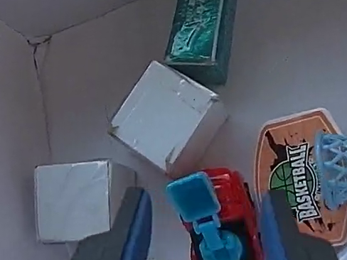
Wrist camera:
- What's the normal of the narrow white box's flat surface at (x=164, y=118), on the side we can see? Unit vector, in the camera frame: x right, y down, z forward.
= x=-0.14, y=-0.20, z=-0.97
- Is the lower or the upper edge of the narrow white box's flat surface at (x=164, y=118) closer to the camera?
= Lower.
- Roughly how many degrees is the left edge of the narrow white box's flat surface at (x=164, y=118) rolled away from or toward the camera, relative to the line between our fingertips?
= Away by 4°.
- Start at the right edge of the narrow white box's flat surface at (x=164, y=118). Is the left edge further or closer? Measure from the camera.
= Further.
